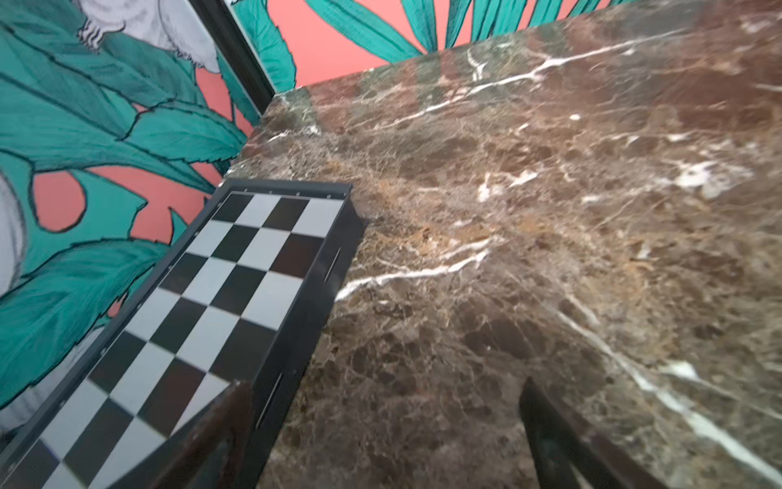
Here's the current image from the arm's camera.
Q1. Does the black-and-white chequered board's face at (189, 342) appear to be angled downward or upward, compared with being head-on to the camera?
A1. Upward

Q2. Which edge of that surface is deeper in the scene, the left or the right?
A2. The left edge

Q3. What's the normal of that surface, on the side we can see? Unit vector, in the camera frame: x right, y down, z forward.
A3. x=-0.24, y=-0.57, z=-0.78

